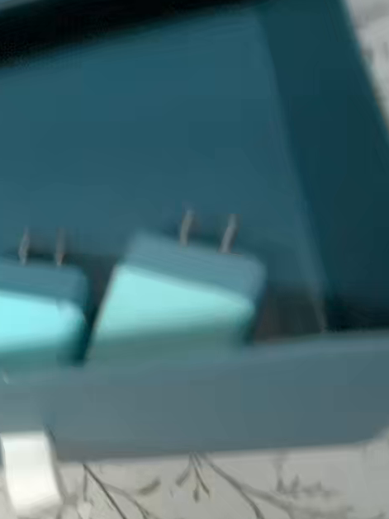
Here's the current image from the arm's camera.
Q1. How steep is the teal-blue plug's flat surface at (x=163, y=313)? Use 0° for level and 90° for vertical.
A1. 24°

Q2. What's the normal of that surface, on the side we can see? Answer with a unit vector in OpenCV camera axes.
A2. x=0.01, y=-0.17, z=-0.99

